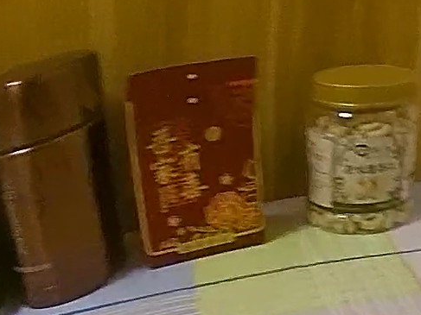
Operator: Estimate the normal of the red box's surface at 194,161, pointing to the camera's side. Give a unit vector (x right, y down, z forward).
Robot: (0.10, 0.28, -0.96)
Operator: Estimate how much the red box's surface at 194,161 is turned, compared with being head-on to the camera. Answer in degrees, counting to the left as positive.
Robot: -4
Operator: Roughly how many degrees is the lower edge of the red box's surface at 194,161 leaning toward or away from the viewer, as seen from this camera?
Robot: Away by 16°.
